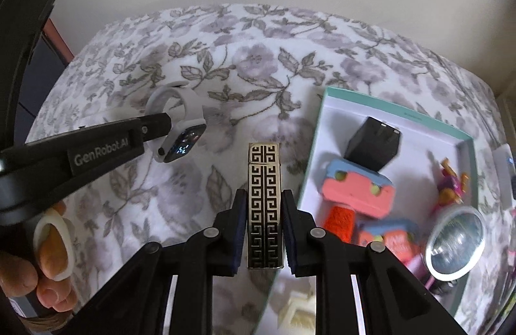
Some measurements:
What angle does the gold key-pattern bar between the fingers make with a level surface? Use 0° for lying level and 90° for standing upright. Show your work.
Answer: Ends: upper (264, 143); lower (263, 268)
Axis, lower to upper (right, down, forward): x=0.02, y=-0.93, z=0.37
Up: x=-0.11, y=-0.31, z=-0.94
Result: 4°.
